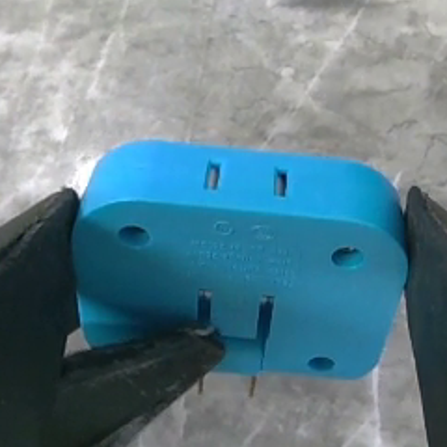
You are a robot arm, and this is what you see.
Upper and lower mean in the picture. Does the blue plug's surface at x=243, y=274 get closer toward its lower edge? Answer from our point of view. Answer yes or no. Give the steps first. Normal (right, down, forward): (-0.09, 0.79, -0.60)
Result: No
